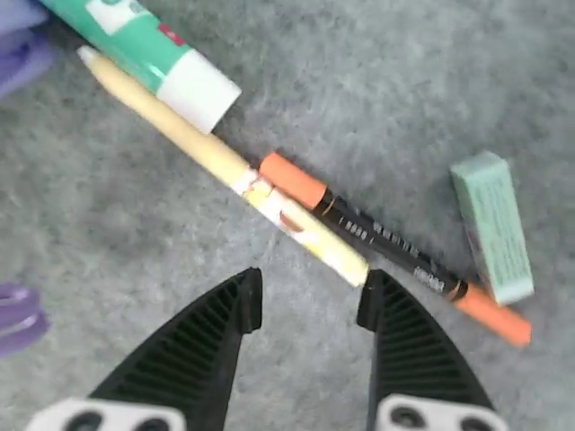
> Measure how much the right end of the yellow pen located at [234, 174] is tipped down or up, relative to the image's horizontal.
down by 38 deg
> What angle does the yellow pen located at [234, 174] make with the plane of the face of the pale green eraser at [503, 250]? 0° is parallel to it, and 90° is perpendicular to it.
10 deg
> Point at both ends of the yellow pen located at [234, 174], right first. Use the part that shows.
[367, 278] and [77, 50]
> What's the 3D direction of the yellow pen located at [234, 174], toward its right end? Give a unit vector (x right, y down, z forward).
[0.77, 0.61, 0.18]
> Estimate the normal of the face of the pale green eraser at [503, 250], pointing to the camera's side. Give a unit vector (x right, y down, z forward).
[0.22, 0.28, -0.93]
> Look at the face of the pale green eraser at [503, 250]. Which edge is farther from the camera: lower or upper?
lower
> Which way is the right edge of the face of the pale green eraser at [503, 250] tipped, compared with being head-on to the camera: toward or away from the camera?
away
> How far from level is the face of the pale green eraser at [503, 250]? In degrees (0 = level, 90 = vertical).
12 deg
